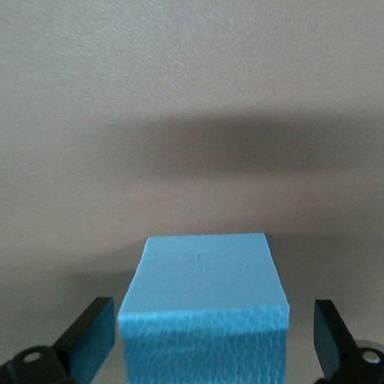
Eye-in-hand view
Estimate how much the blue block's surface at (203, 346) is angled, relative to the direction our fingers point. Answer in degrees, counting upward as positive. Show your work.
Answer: Normal (right, down, forward): (-0.03, 0.28, -0.96)
Fingers: (0.13, -0.13, 0.98)
Result: -9
